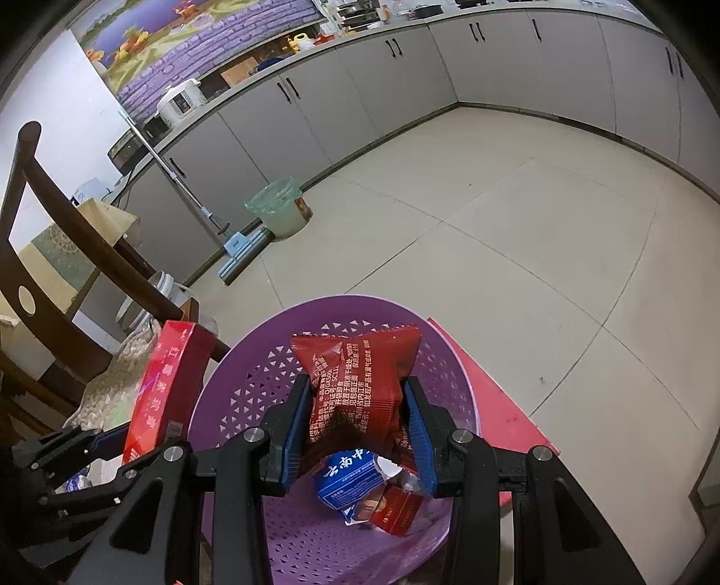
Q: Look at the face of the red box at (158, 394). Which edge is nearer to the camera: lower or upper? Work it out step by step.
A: Normal (right, down, forward): [-0.26, -0.55, -0.79]
Result: the lower edge
